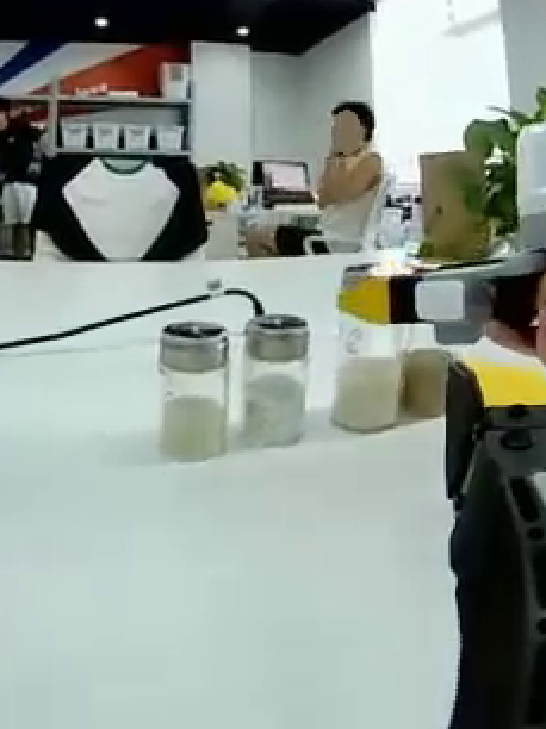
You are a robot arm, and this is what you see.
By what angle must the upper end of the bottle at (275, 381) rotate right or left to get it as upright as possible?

Turn it right by 2 degrees.

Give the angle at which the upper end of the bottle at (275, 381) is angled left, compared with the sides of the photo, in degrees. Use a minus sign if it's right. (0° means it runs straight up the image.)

-3

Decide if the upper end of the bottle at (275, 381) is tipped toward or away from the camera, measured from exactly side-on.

Toward.

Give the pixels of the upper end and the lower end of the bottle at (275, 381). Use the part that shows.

(278, 315) and (272, 447)

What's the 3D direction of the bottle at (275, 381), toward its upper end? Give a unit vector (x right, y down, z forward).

x=0.02, y=-0.95, z=-0.31

